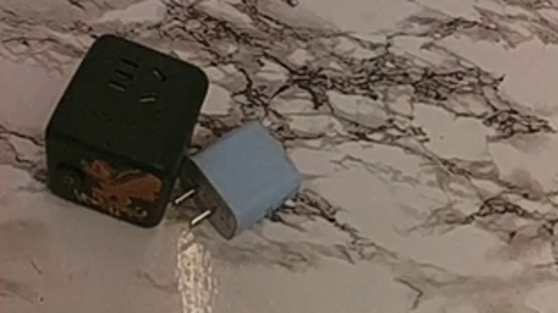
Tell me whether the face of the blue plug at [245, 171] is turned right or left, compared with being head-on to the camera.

right

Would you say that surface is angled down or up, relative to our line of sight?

up

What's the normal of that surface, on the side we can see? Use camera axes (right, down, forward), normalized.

(0.29, -0.49, -0.82)

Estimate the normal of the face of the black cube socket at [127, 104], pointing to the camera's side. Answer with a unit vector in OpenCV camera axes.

(0.28, -0.48, -0.83)

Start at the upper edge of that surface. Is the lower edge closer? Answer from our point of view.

yes

